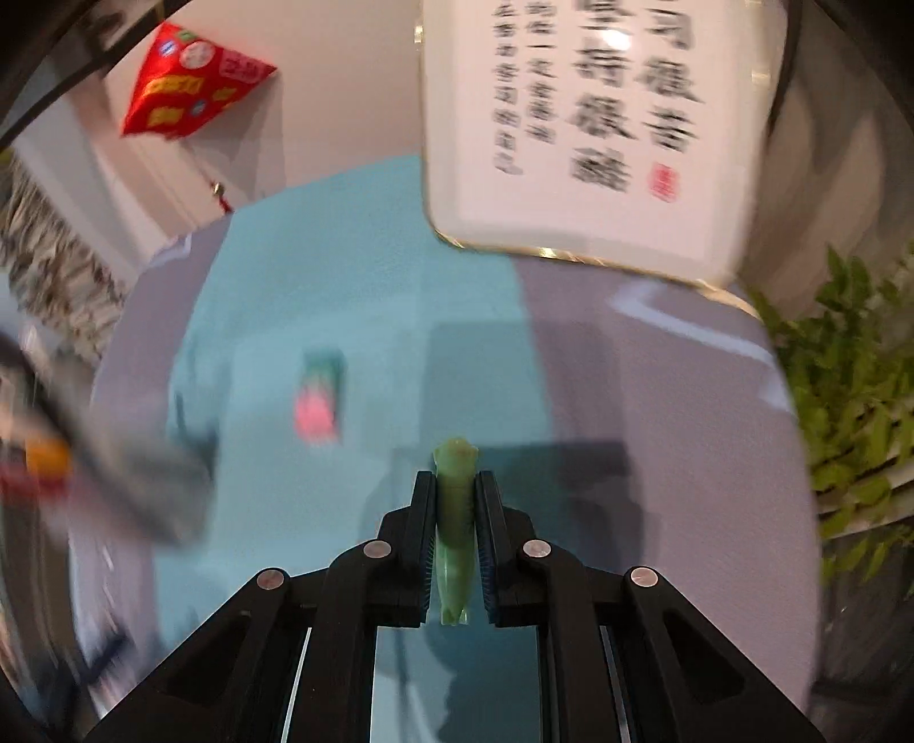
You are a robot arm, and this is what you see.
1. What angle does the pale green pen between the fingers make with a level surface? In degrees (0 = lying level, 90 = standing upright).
10 degrees
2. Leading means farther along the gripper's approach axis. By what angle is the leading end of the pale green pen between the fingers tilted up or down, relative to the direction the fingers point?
62 degrees up
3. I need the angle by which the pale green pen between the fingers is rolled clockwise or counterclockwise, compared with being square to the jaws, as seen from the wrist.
0 degrees
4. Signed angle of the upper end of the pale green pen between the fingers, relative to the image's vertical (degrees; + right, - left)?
0
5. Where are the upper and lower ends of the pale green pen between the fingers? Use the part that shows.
(455, 438) and (454, 625)
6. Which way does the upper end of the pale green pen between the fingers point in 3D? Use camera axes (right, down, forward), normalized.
[0.00, -0.96, 0.29]
